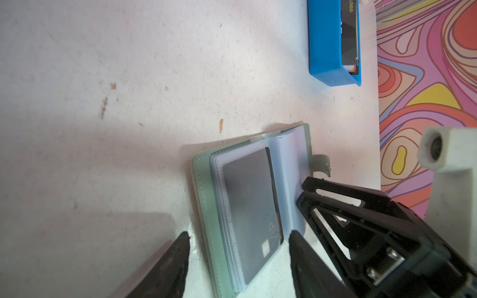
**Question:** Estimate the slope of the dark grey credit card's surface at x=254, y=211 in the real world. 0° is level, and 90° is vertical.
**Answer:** 0°

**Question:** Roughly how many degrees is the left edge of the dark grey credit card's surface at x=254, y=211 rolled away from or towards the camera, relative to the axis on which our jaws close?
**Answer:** Towards by 42°

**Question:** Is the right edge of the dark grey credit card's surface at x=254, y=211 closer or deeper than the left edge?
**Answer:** Deeper

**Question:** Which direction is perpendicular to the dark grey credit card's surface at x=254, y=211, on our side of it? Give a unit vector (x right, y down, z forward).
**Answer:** (0.67, -0.01, -0.75)

